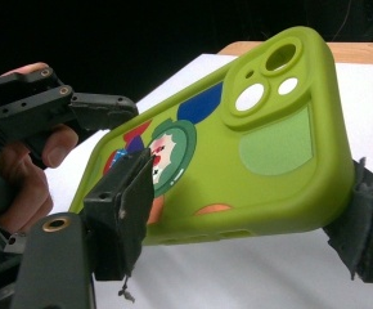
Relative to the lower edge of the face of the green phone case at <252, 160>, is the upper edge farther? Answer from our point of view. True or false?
true
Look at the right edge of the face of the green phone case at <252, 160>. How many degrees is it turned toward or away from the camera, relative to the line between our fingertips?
44 deg toward
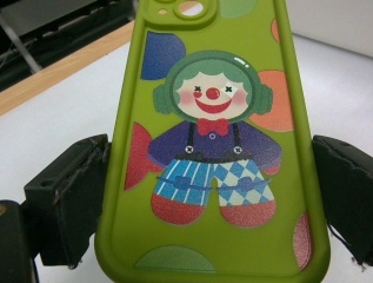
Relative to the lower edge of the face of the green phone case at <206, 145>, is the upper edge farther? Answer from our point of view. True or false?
true
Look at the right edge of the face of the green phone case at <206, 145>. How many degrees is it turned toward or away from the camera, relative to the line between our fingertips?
2 deg toward
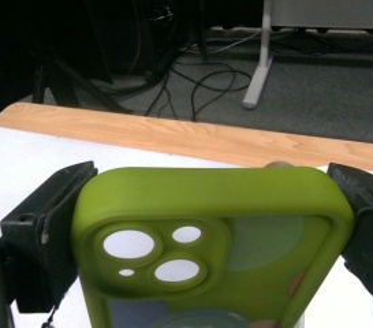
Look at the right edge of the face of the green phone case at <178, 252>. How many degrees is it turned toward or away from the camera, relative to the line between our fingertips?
5 deg away
